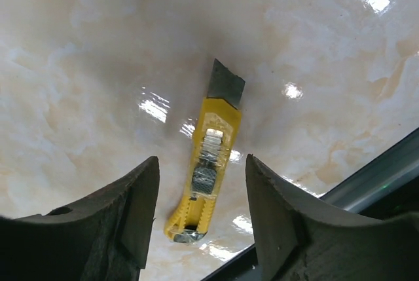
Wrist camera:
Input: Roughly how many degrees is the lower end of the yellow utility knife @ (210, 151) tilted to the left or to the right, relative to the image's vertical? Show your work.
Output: Ends: lower (188, 245); upper (231, 63)
Result: Left by 13 deg.
